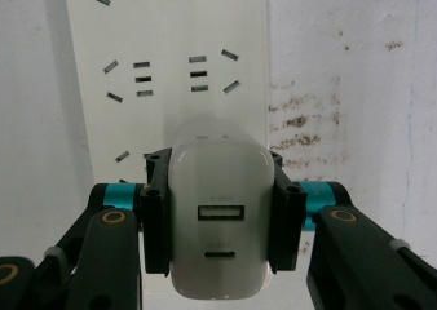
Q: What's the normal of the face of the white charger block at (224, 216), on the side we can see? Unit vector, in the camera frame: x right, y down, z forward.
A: [0.12, 0.24, -0.96]
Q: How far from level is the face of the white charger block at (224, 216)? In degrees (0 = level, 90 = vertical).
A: 4°
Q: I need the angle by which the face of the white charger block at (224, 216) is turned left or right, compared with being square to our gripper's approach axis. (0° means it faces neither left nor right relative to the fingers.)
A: left by 1°
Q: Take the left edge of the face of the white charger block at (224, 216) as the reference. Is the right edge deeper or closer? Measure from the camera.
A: deeper
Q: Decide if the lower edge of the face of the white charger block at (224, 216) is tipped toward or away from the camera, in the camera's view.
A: away
